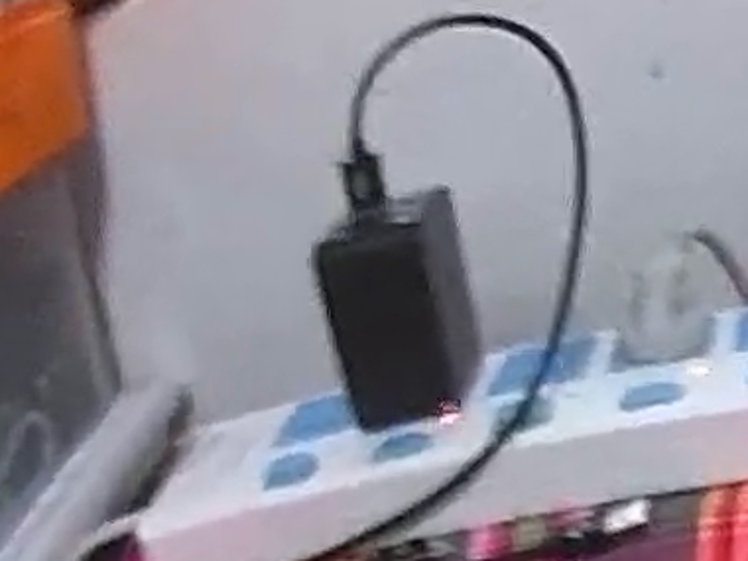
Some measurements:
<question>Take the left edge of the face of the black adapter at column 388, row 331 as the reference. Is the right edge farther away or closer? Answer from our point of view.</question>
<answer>closer</answer>
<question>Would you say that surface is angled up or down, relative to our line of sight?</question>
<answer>down</answer>
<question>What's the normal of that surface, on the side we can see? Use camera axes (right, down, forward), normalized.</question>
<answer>[-0.24, 0.36, -0.90]</answer>
